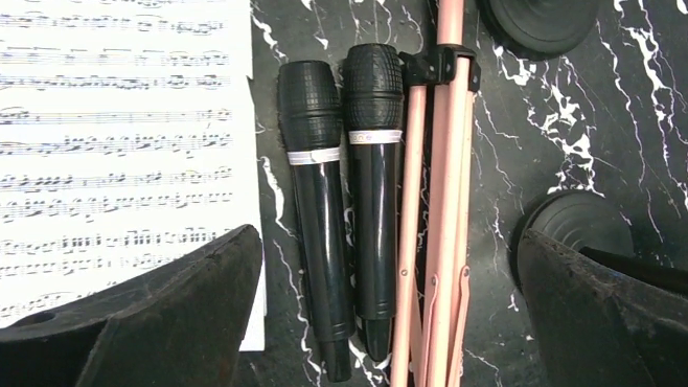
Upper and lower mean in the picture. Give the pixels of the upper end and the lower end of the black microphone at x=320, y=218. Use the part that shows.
x=303, y=61 and x=339, y=381
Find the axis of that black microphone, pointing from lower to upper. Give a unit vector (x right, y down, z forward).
(-0.10, -0.98, -0.15)
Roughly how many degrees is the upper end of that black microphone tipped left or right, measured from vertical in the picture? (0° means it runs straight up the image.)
Left by 6°.
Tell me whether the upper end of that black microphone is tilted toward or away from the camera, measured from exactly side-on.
Toward.
